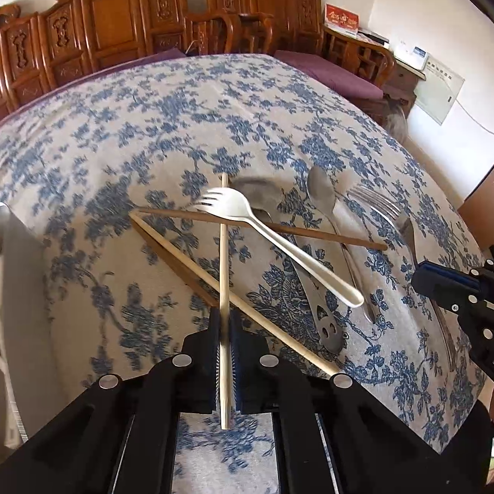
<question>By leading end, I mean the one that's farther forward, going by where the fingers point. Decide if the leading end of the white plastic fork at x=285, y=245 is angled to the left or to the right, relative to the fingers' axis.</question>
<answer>Left.</answer>
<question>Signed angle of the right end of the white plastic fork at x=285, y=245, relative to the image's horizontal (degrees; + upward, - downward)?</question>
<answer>-38</answer>
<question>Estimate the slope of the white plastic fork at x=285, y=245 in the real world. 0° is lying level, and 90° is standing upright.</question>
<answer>1 degree.</answer>
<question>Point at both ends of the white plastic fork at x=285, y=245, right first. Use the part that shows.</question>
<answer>x=360, y=307 and x=206, y=186</answer>
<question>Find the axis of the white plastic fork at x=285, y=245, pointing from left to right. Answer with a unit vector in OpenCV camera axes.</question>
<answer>x=0.76, y=0.61, z=-0.23</answer>
